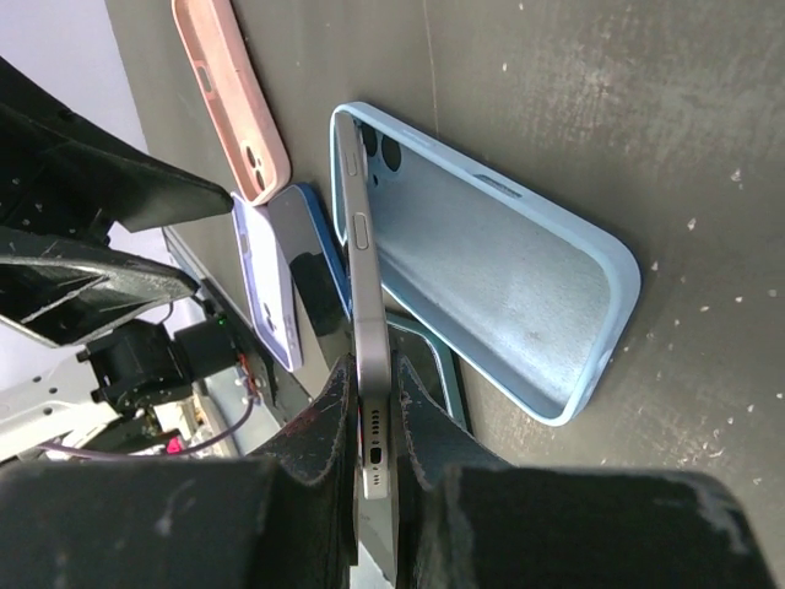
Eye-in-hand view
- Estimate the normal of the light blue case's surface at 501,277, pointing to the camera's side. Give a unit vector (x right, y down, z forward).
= [-0.81, 0.34, -0.49]
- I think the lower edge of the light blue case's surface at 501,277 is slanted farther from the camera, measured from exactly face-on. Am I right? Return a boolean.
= True
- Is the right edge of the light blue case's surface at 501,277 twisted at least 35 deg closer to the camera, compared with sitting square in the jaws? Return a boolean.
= True
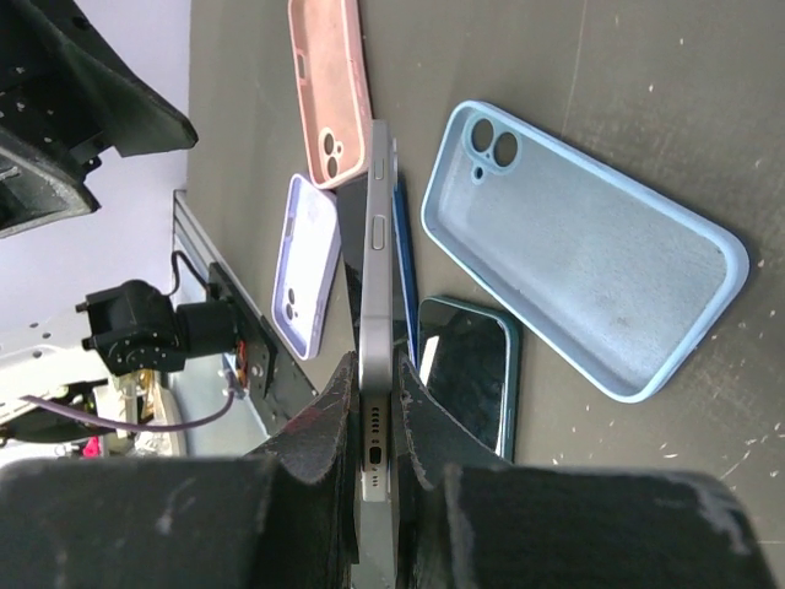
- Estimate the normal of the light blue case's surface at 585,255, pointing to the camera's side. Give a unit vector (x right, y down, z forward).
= [-0.81, 0.12, -0.58]
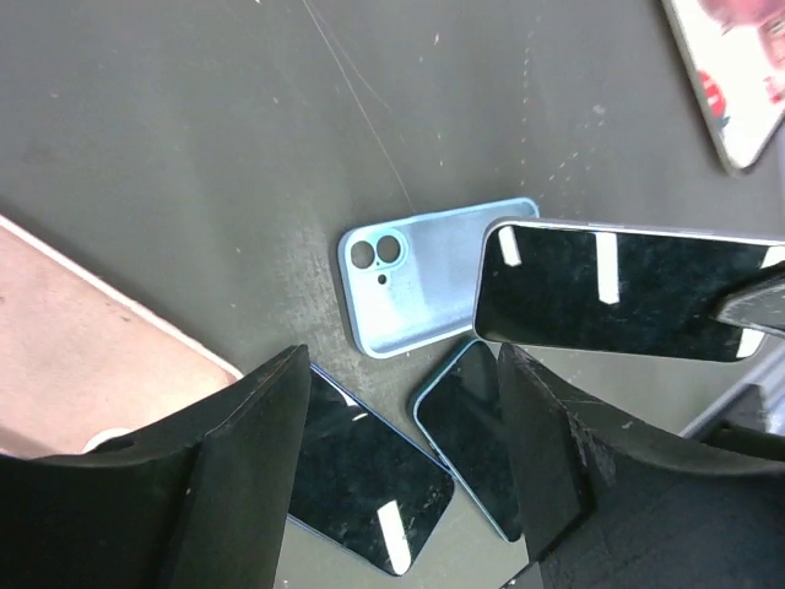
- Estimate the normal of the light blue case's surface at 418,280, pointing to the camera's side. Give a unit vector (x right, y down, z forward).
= [0.51, 0.03, -0.86]
